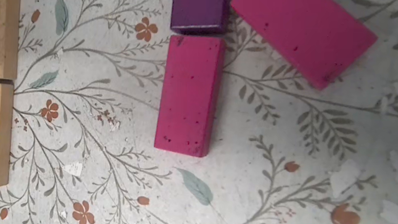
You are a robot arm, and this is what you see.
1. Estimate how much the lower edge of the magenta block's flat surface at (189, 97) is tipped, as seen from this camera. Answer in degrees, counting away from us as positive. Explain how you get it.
Normal (right, down, forward): (-0.24, -0.03, -0.97)
Result: -4
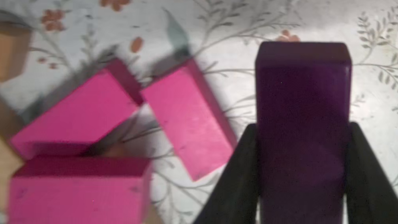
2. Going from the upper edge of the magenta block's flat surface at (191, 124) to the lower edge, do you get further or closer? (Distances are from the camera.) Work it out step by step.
Normal (right, down, forward): (-0.17, 0.46, -0.87)
Result: Further.
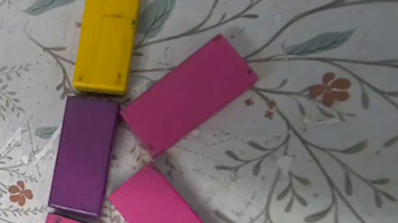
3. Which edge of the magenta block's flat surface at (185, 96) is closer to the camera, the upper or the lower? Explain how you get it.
Normal (right, down, forward): (0.10, -0.17, -0.98)
Result: Lower.
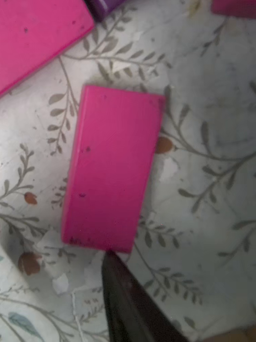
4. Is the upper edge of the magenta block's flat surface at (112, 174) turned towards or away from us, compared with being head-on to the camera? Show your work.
Normal (right, down, forward): (0.26, 0.37, -0.89)
Result: Towards.
